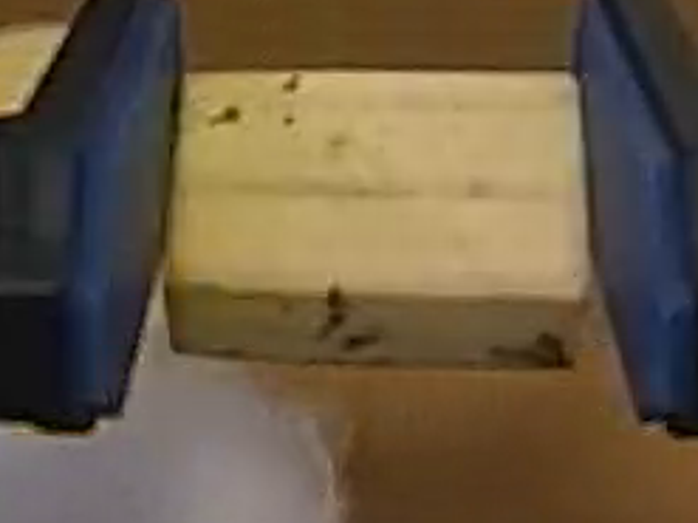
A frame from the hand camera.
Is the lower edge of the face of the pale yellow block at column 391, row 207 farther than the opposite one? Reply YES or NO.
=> NO
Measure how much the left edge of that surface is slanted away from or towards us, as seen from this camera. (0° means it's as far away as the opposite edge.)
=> 1° away from us
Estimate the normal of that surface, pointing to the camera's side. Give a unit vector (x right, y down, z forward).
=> [-0.03, -0.53, -0.85]
